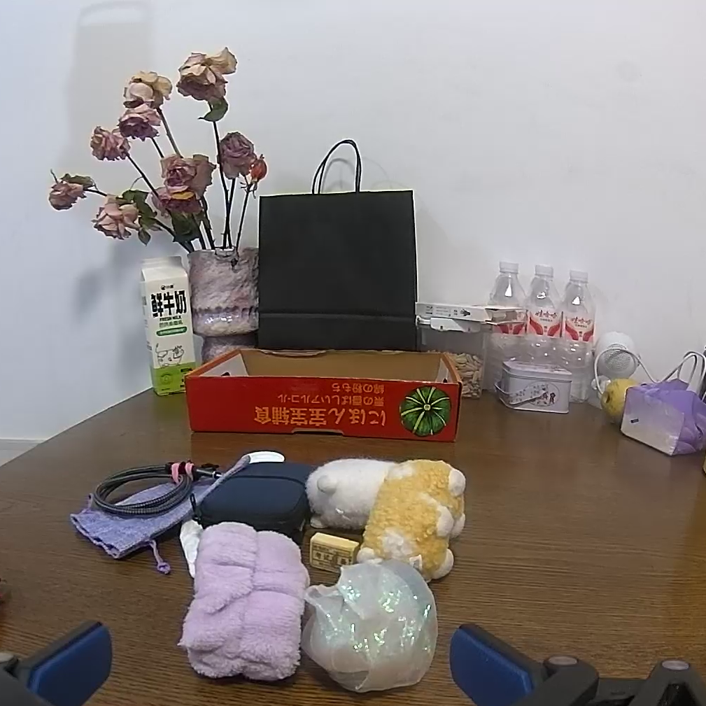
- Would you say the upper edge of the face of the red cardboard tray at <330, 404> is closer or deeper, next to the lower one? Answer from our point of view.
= Closer.
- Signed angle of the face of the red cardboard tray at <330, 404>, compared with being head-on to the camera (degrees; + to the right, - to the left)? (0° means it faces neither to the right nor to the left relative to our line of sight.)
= -8
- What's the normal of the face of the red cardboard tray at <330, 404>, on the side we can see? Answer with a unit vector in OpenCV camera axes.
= x=-0.09, y=0.19, z=-0.98
